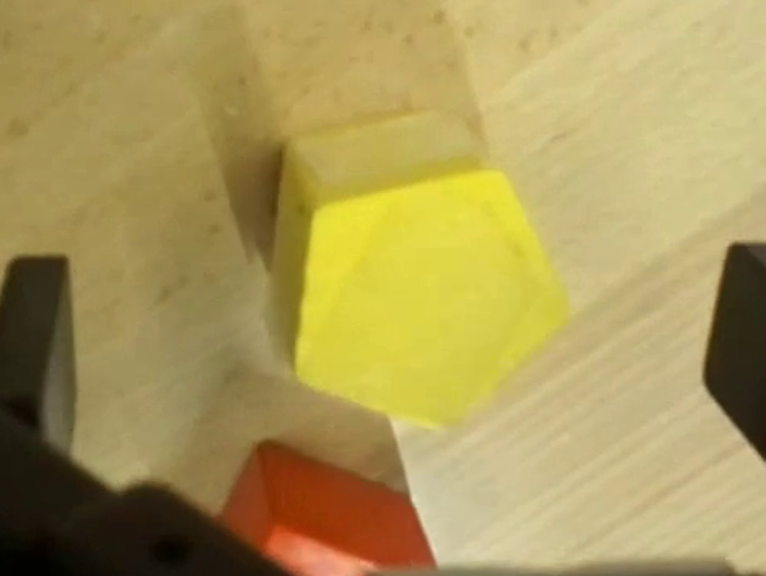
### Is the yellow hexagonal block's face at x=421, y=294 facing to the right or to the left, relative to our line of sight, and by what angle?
12 deg right

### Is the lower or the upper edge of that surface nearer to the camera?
Upper

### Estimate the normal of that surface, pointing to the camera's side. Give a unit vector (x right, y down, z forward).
x=0.17, y=0.39, z=-0.90

